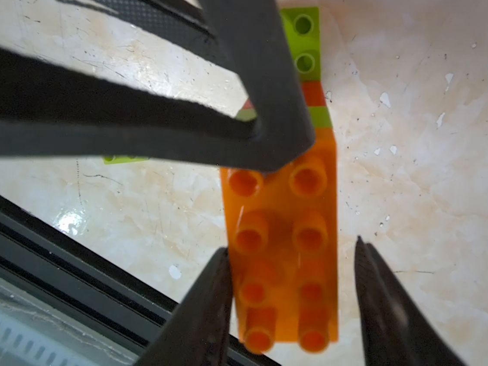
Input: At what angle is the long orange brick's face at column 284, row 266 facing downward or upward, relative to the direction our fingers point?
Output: upward by 14 degrees
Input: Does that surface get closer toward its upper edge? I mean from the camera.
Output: yes
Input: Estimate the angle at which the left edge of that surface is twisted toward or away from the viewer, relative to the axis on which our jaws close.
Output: away from the viewer by 2 degrees
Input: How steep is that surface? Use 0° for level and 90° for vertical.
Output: 2 degrees
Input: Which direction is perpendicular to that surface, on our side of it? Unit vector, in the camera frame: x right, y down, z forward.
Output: x=-0.19, y=0.47, z=-0.86
